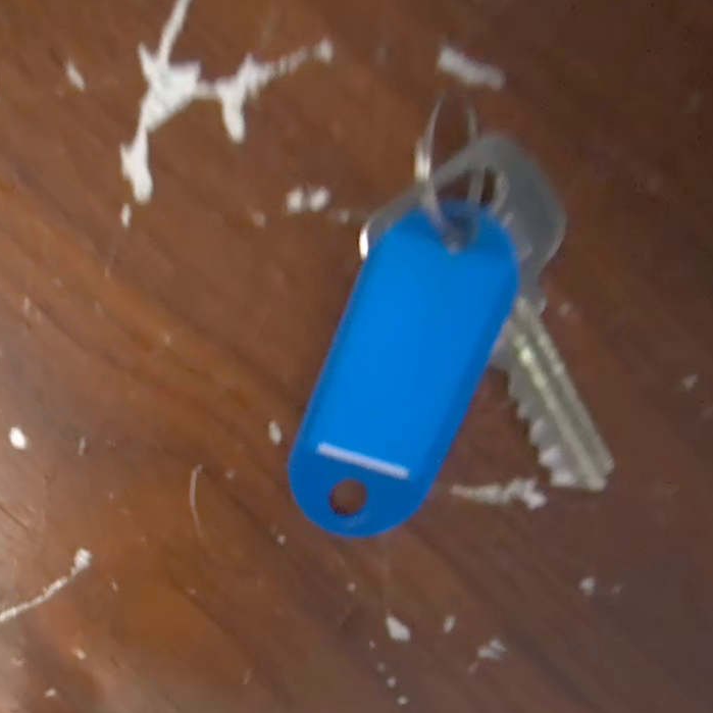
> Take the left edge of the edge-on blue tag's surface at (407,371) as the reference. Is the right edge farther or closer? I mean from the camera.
farther
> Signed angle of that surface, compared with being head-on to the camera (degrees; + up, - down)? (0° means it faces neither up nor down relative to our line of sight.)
-7
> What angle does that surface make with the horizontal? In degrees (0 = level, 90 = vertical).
4 degrees
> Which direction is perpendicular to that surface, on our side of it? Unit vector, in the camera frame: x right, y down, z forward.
(0.25, 0.10, -0.96)
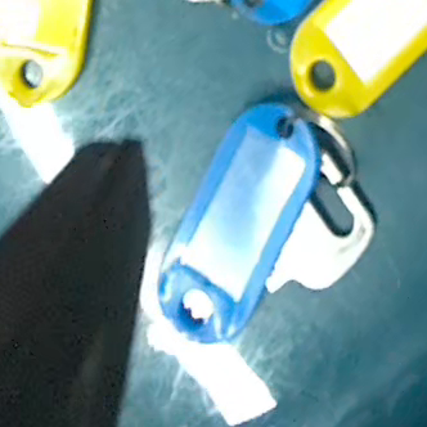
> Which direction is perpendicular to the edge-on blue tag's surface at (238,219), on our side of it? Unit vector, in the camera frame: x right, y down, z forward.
(-0.23, 0.31, -0.92)
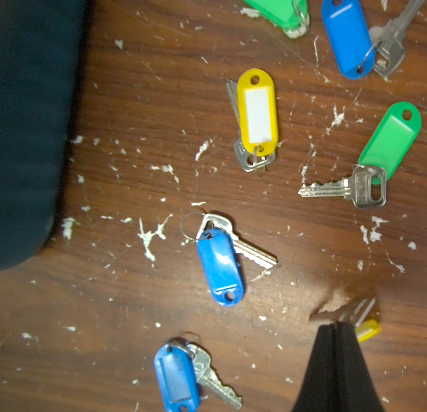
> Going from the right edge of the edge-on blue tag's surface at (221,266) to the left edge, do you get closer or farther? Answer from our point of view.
farther
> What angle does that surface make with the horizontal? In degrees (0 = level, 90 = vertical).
5 degrees
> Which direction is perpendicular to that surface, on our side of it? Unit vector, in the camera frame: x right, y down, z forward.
(-0.43, 0.08, -0.90)
